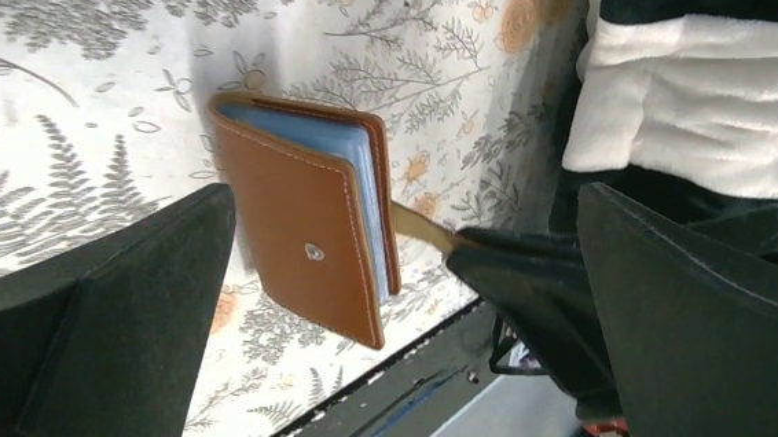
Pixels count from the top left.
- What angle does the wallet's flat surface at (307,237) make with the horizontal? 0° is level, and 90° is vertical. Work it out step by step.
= Normal (right, down, forward): (-0.56, 0.57, -0.60)
Up: (0.68, 0.45, -0.58)
Result: 77 degrees
